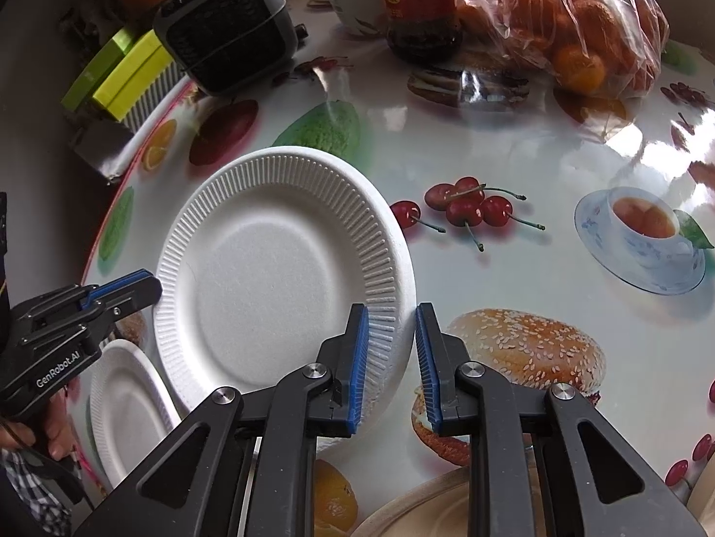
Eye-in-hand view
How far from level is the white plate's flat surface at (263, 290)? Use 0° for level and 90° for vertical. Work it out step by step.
Normal (right, down, forward): (-0.30, -0.20, -0.93)
Up: (-0.29, -0.29, -0.91)
Result: 5°
